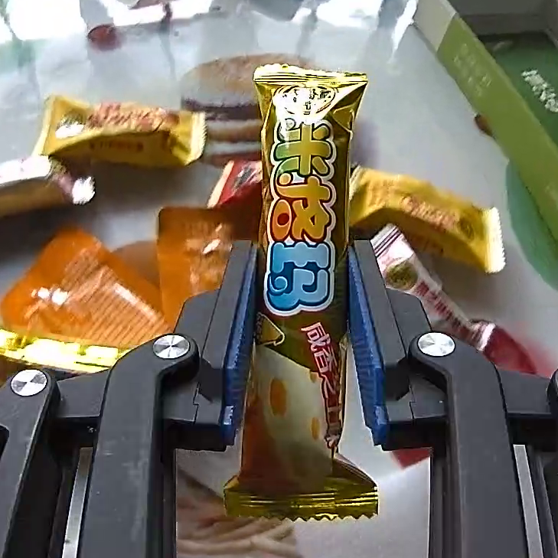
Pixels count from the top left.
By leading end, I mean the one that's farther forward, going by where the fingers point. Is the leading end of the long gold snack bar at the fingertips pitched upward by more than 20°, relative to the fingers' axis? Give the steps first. Ends: upper <310, 66>; lower <291, 518>
Axis, lower to upper (right, down, forward): x=0.06, y=-0.97, z=0.22
Fingers: x=0.02, y=-0.54, z=0.84
Result: yes
